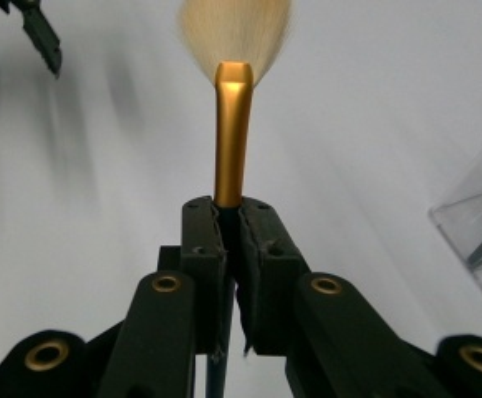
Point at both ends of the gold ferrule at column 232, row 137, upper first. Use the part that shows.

column 238, row 62 and column 227, row 207

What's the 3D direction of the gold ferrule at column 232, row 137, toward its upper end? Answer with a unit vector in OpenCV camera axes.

[0.08, -0.90, -0.42]

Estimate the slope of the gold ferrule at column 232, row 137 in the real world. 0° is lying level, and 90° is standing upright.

55 deg.

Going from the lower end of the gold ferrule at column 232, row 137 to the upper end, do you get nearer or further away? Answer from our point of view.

Nearer.

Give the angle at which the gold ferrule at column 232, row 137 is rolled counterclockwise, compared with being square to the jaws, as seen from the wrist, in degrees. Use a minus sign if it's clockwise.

-1

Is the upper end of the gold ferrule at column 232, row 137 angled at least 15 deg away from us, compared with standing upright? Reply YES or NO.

YES

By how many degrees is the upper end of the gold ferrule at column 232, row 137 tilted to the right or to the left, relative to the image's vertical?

4 deg right.

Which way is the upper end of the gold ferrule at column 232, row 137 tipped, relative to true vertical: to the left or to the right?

Right.

